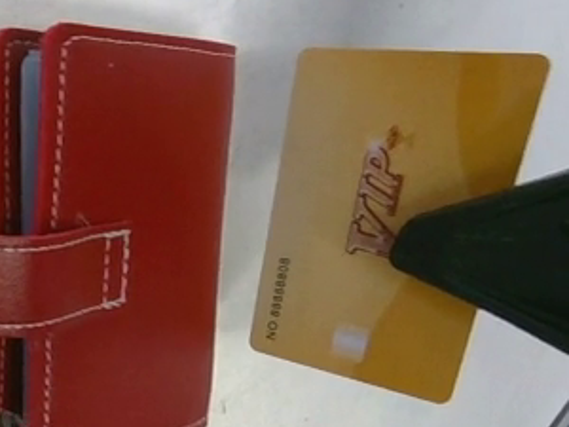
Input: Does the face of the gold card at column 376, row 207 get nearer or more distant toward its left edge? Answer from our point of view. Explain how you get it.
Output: Normal (right, down, forward): (-0.35, 0.15, -0.92)
Result: More distant.
